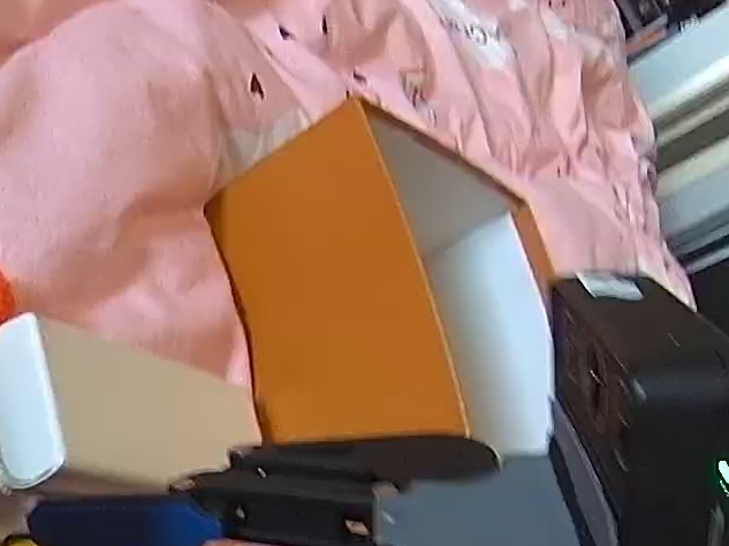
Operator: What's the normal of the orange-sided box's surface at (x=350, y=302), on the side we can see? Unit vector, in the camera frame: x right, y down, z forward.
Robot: [-0.57, -0.15, -0.81]
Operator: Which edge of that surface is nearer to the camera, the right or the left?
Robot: Right
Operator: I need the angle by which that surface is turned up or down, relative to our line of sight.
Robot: Up by 9 degrees
